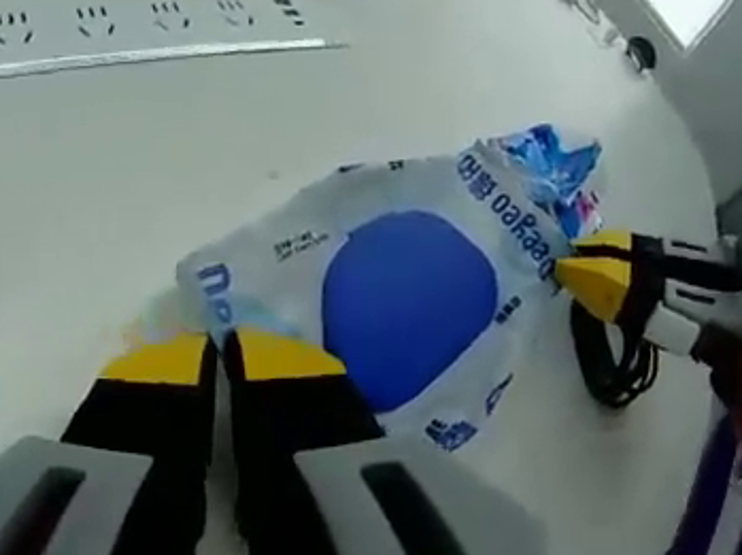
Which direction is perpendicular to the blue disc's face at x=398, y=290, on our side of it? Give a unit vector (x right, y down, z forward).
x=0.61, y=-0.32, z=-0.73
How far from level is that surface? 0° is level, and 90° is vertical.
2°
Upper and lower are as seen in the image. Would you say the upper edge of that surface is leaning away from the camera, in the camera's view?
yes
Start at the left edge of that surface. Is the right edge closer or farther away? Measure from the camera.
farther away
